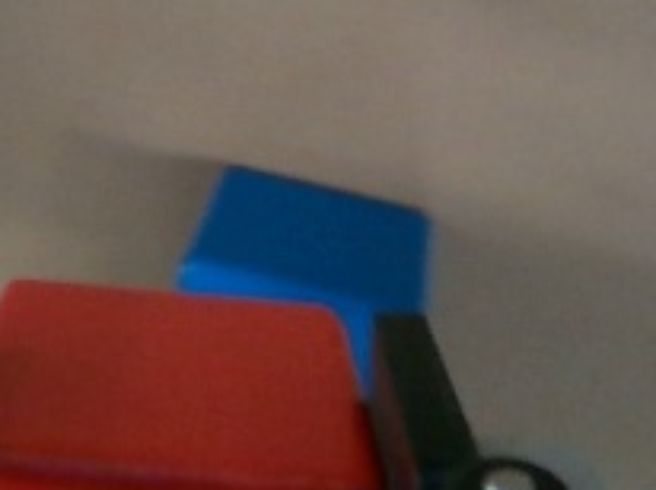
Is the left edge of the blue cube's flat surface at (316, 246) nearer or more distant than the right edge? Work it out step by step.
Normal (right, down, forward): [0.22, -0.85, -0.48]
Result: nearer

